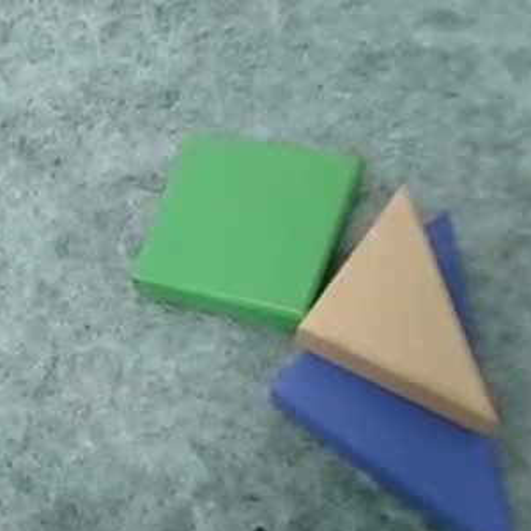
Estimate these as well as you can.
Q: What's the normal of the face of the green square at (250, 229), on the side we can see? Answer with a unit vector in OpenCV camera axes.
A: (0.02, -0.47, -0.88)
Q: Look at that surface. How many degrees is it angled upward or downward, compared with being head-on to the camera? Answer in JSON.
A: {"direction": "up", "degrees": 31}
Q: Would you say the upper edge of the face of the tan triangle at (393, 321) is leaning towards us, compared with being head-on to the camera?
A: no
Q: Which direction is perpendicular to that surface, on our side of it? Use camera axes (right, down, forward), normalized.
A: (0.02, -0.50, -0.87)
